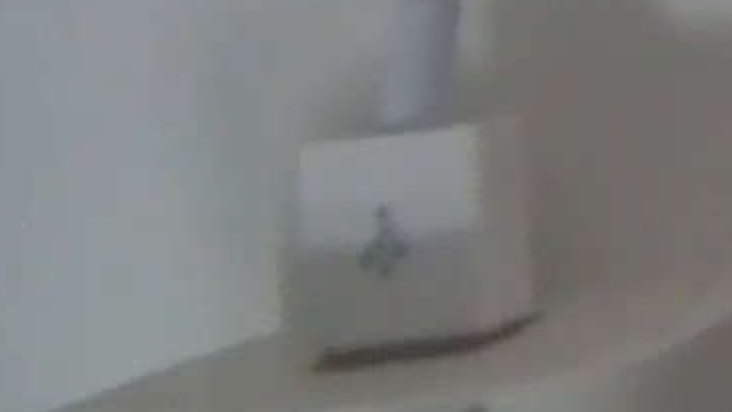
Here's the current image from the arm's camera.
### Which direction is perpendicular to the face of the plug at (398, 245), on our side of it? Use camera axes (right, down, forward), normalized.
[-0.65, 0.09, -0.76]

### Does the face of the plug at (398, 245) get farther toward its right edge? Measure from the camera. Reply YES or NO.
NO

